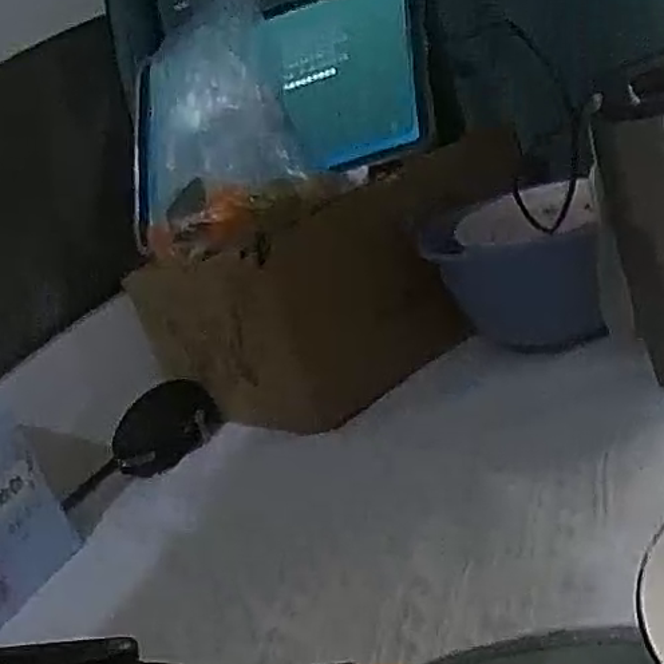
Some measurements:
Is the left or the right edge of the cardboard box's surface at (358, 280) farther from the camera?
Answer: Right.
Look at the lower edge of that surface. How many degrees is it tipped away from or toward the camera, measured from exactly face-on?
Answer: 2 deg toward.
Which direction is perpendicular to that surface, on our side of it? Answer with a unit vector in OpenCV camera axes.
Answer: x=0.56, y=0.01, z=-0.83
